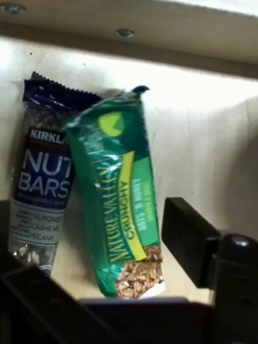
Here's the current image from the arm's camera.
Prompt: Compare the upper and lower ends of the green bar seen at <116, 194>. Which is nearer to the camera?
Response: the upper end

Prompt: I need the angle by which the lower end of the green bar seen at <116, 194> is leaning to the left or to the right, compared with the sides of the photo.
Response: to the right by 9 deg

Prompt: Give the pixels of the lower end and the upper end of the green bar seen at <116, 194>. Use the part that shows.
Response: <133, 298> and <100, 93>

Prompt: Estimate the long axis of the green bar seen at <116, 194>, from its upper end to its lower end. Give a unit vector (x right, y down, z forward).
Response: (0.14, 0.96, 0.24)

